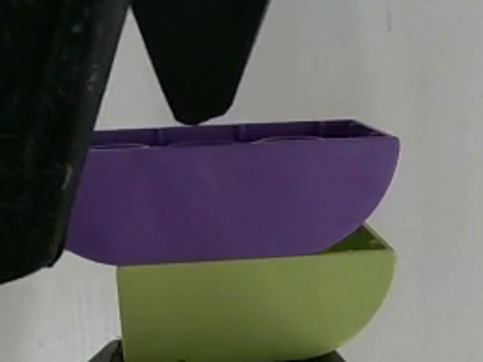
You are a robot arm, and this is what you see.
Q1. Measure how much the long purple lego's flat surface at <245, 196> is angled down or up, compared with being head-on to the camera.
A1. 12 degrees down

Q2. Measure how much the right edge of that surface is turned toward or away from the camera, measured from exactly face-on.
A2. 7 degrees away from the camera

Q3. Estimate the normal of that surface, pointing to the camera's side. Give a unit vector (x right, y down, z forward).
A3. x=0.11, y=0.19, z=-0.98

